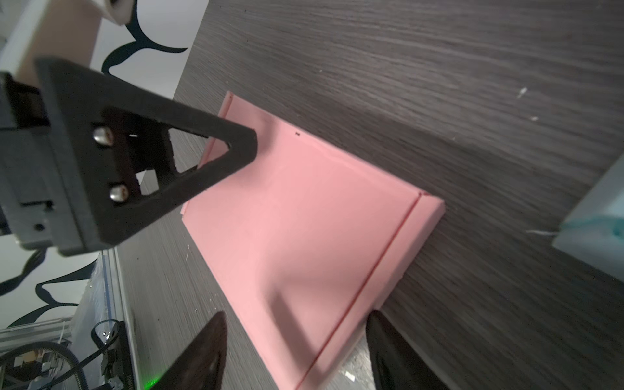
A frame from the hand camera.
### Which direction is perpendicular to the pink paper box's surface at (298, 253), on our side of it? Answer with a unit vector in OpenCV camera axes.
[-0.52, -0.15, -0.84]

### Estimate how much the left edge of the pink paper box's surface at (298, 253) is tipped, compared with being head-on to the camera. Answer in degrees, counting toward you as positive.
-35

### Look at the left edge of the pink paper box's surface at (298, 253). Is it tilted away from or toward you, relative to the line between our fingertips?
away

